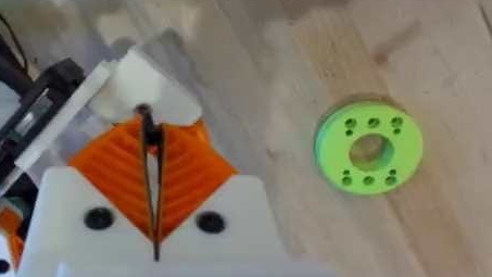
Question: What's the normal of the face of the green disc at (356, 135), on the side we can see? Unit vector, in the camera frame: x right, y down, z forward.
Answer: x=0.09, y=0.36, z=-0.93

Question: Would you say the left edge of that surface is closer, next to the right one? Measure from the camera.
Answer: Yes.

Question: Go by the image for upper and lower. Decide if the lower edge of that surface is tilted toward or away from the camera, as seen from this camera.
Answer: Away from the camera.

